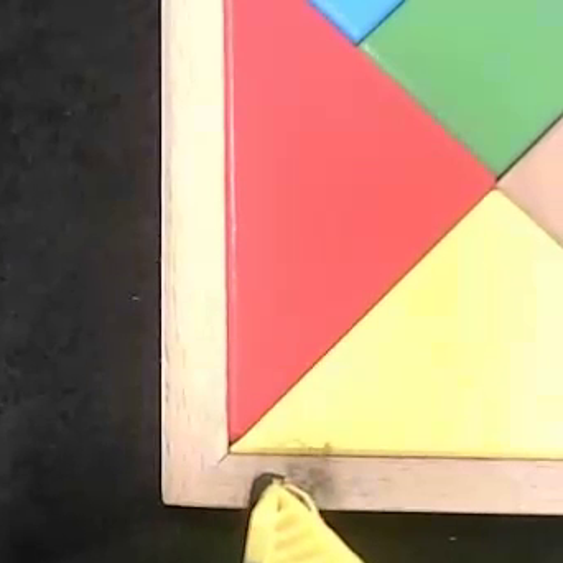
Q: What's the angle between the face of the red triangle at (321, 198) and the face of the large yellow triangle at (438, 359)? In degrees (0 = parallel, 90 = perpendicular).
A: 1 degree.
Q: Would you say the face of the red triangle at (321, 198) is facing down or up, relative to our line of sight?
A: Up.
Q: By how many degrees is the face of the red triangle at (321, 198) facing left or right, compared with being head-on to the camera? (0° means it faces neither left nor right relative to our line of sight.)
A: Right by 23 degrees.
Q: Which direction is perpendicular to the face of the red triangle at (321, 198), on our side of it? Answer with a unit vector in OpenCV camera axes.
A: [0.33, -0.24, -0.91]
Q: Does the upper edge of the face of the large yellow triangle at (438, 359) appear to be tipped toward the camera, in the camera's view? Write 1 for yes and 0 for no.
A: 0
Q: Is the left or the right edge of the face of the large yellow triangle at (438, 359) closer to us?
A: Left.
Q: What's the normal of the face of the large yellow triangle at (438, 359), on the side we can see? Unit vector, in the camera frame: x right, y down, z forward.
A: [0.31, -0.25, -0.92]
